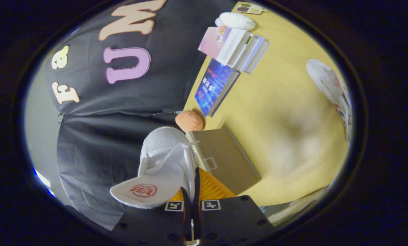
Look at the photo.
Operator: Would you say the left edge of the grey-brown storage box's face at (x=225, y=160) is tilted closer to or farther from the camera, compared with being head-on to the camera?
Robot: Closer to the camera.
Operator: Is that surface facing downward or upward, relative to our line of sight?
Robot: Upward.
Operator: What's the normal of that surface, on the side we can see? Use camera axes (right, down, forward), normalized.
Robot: x=0.40, y=-0.69, z=-0.60
